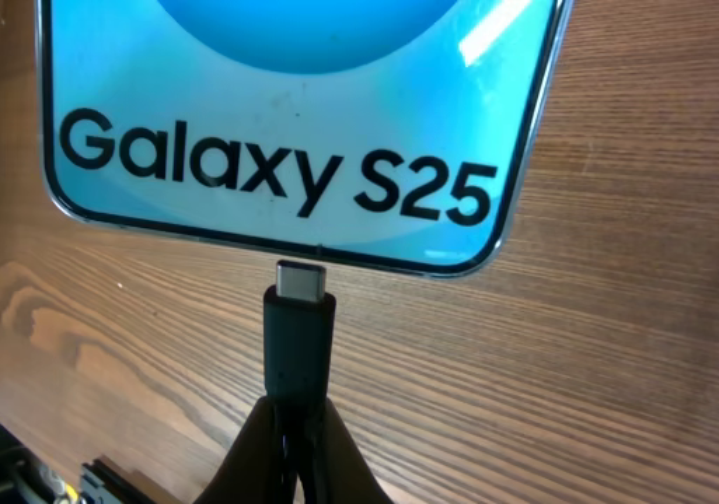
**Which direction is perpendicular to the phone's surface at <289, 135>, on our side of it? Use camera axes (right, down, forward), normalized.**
x=0.02, y=0.28, z=-0.96

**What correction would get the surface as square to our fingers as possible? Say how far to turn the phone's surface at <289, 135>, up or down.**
turn it down by 9 degrees

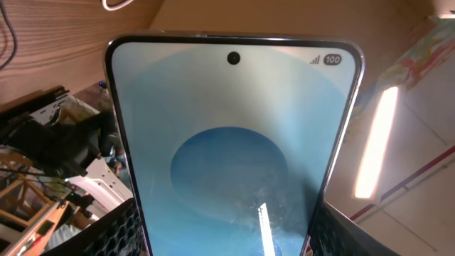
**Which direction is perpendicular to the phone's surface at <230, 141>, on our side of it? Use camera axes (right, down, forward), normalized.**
x=0.00, y=0.44, z=-0.90

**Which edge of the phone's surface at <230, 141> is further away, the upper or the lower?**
the lower edge

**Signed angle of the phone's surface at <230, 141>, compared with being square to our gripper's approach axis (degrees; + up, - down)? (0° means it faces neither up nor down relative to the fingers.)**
0

